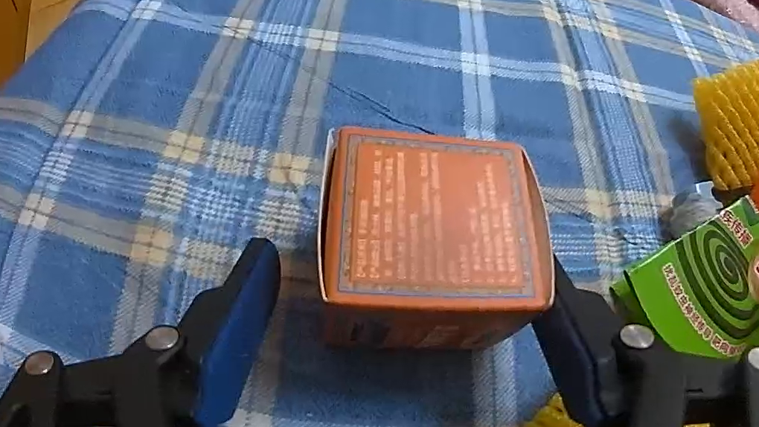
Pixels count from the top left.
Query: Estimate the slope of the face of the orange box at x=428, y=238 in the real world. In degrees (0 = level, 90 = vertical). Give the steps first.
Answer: Normal (right, down, forward): x=0.09, y=-0.42, z=-0.90
Up: x=0.14, y=-0.45, z=-0.88
Result: 4 deg.
